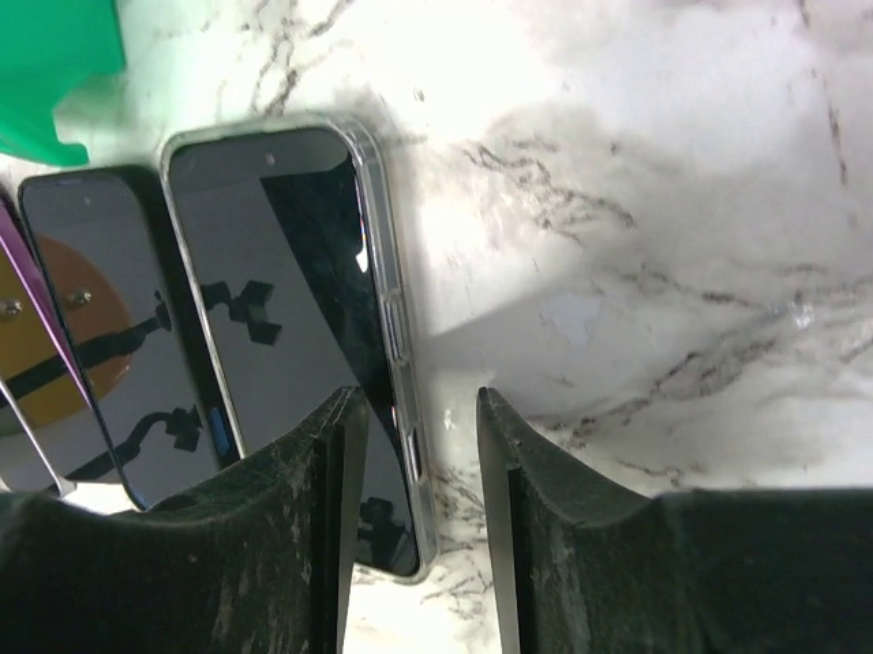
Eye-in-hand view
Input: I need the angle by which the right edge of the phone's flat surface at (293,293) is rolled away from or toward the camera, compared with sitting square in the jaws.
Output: 24° toward.
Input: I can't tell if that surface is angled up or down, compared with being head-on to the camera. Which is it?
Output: Down.
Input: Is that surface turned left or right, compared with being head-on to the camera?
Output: Left.
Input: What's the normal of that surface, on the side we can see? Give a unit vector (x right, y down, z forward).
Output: [-0.42, 0.35, -0.84]
